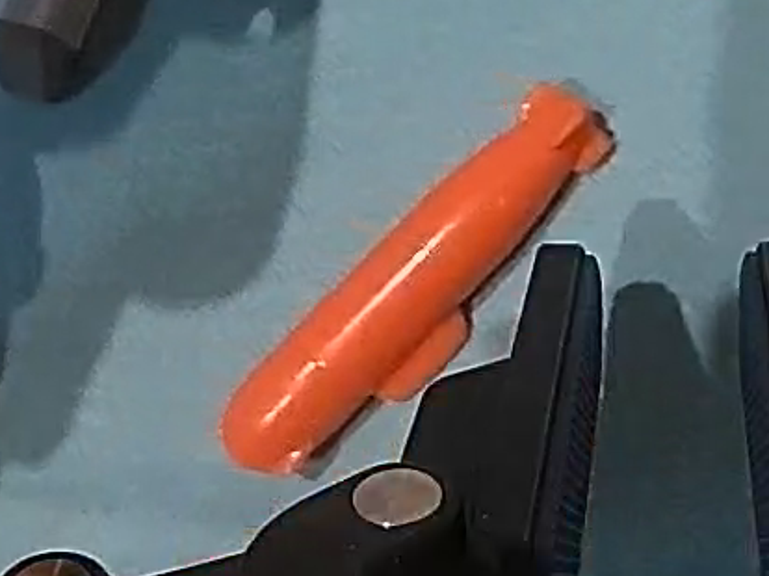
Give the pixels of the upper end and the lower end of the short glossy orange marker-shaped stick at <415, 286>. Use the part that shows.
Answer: <590, 106> and <240, 465>
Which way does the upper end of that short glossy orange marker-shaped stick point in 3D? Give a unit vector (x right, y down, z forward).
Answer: (0.69, -0.71, -0.13)
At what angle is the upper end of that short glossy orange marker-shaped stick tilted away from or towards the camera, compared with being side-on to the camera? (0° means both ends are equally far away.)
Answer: 7 degrees towards
